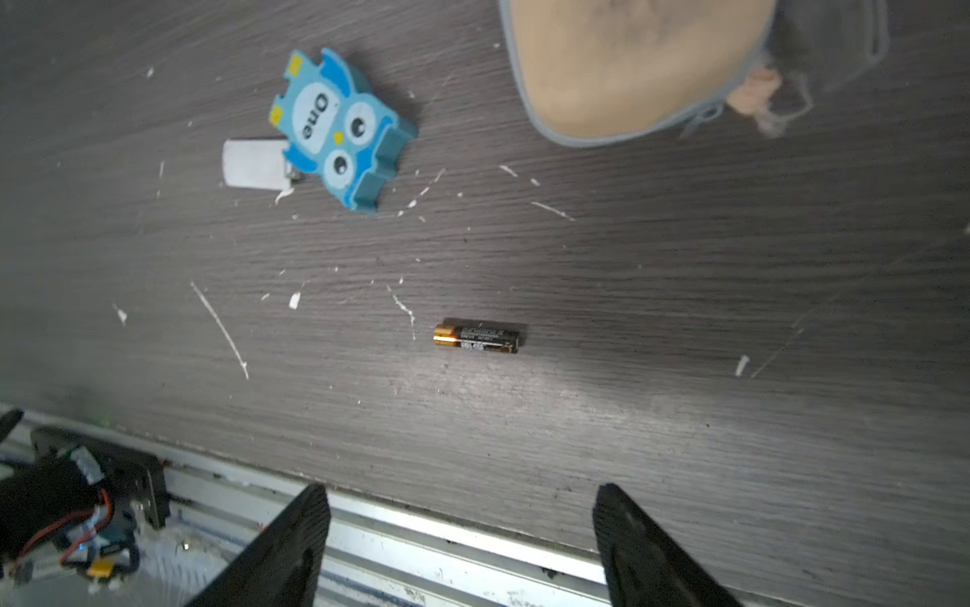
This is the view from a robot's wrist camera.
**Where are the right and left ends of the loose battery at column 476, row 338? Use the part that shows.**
column 518, row 343 and column 433, row 333

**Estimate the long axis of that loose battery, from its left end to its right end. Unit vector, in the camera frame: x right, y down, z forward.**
[0.96, 0.08, -0.27]

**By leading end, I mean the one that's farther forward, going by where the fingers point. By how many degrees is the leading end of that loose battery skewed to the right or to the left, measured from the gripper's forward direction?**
To the left by 70 deg.

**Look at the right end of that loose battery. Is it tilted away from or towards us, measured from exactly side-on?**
Towards us.

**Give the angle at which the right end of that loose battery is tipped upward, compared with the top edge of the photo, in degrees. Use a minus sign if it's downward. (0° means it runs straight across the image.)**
-7

